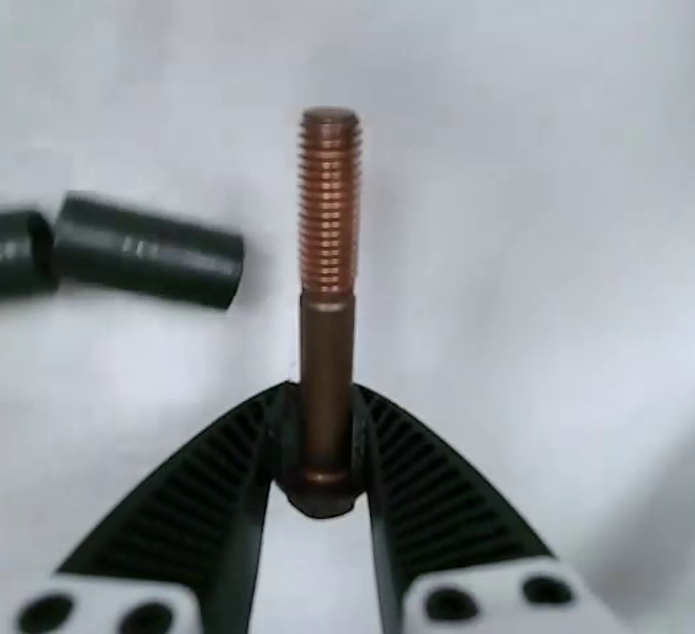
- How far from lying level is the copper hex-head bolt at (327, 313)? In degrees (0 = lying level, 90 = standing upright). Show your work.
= Ends: upper (330, 108); lower (324, 517)
Axis, lower to upper (right, down, forward): x=0.03, y=-0.92, z=-0.39
Up: x=0.28, y=0.44, z=-0.85
Result: 4 degrees
